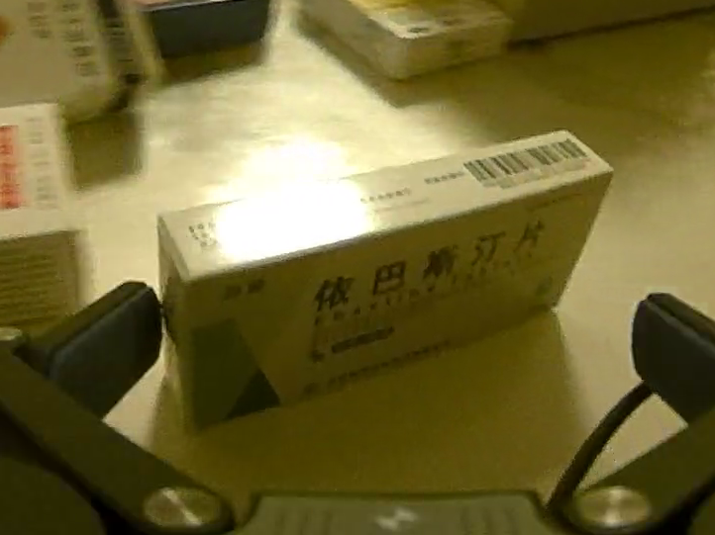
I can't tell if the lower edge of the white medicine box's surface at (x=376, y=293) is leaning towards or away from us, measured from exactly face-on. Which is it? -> away from us
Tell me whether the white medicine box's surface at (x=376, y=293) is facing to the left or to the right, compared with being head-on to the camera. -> to the right
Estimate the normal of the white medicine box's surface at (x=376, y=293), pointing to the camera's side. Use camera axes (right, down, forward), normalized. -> (0.46, 0.64, -0.62)
